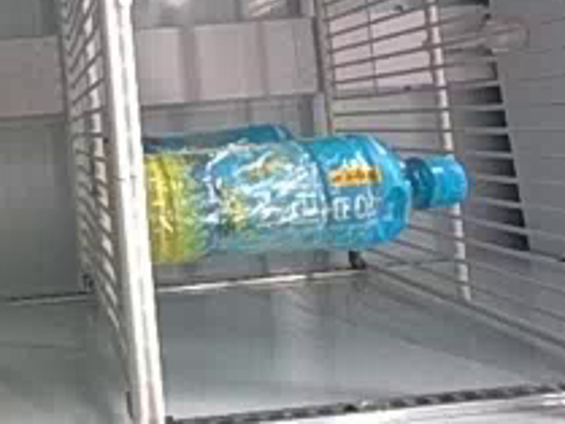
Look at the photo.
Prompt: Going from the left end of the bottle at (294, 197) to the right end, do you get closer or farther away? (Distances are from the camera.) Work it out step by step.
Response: Ends: right (467, 184); left (147, 209)
Axis, left to right (right, down, forward): x=0.91, y=-0.11, z=0.40
Result: Farther away.

